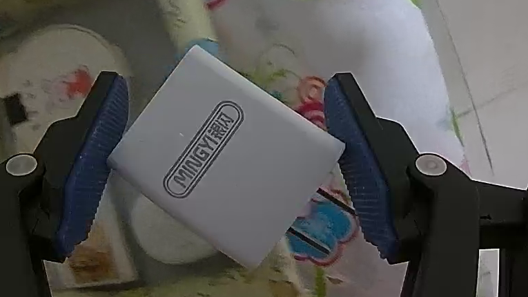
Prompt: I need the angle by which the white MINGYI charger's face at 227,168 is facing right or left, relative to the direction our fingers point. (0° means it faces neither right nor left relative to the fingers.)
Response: Left by 6 degrees.

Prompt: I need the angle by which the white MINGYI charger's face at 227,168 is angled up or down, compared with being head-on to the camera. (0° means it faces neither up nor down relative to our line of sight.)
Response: Down by 5 degrees.

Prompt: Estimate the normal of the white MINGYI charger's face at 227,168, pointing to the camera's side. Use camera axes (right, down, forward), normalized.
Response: (0.01, 0.04, -1.00)

